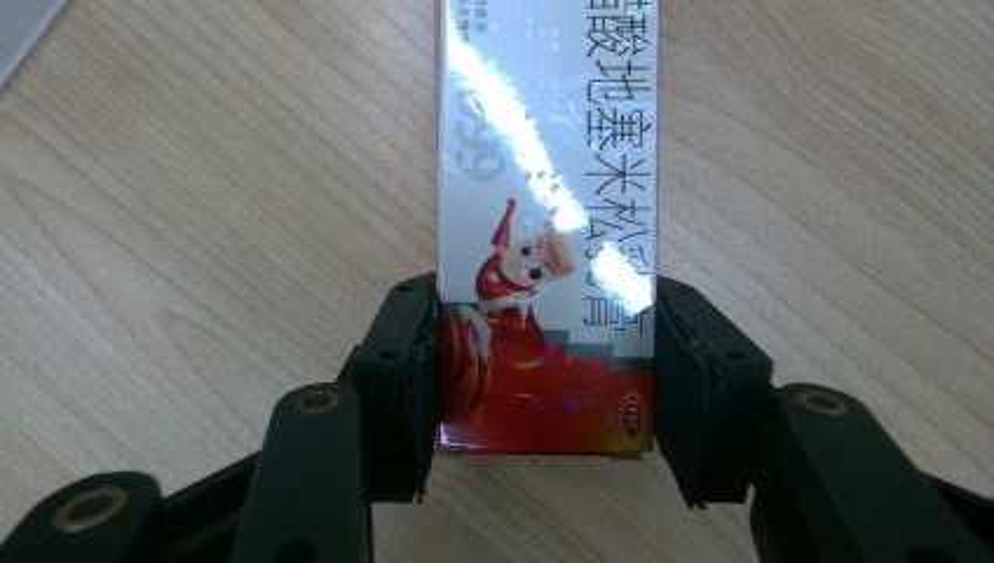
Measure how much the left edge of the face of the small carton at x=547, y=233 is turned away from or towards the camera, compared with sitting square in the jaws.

4° away from the camera

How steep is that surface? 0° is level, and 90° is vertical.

3°

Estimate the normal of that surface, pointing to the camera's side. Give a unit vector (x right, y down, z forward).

x=-0.06, y=0.03, z=-1.00

